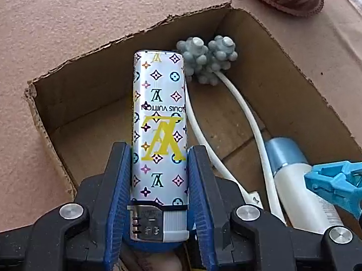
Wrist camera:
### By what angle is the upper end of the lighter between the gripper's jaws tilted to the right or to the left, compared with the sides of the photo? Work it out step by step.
Ends: upper 157,50; lower 161,251
Result: 1° left

